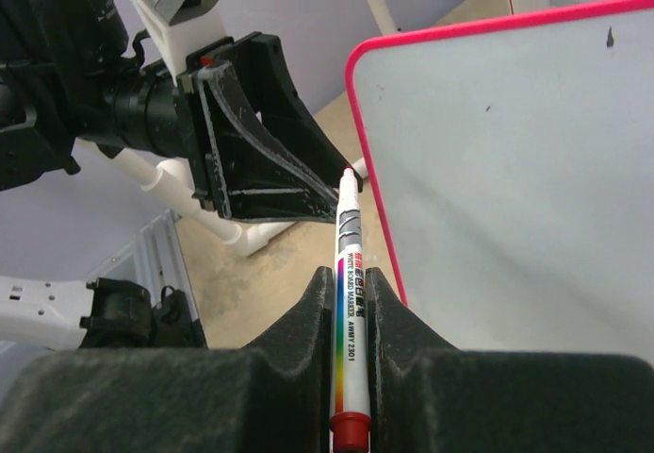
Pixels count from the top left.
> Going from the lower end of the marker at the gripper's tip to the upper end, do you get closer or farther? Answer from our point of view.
farther
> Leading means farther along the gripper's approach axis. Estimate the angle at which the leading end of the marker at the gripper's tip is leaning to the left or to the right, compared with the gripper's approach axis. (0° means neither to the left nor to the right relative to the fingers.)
1° left
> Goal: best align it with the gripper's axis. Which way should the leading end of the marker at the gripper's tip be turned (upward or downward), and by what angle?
turn it 15° up
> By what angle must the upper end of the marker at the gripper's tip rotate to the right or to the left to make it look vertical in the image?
turn it 1° right
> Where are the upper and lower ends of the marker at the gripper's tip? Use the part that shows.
(347, 169) and (352, 452)
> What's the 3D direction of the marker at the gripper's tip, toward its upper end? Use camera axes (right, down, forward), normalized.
[0.04, -0.52, 0.85]
